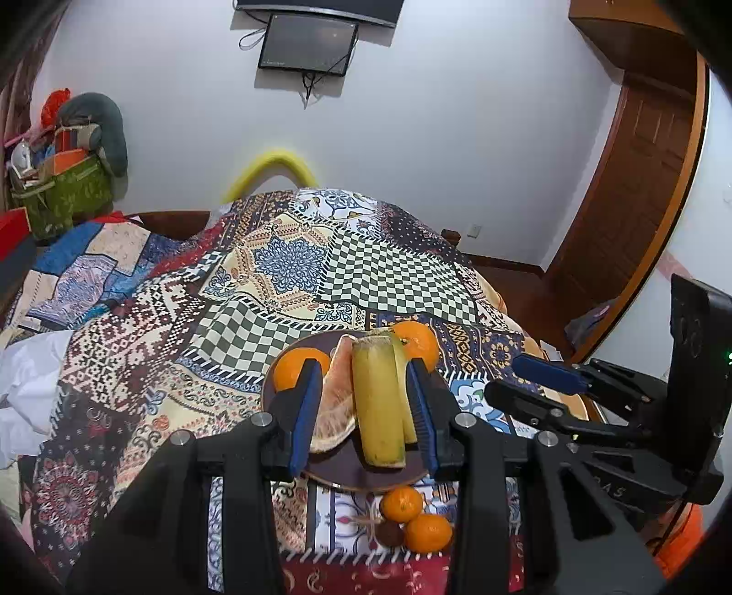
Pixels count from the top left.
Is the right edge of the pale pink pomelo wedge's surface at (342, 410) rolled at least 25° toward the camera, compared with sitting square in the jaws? Nope
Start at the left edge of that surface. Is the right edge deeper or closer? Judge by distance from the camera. Deeper
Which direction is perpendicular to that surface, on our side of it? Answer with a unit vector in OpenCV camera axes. [0.67, -0.29, -0.68]
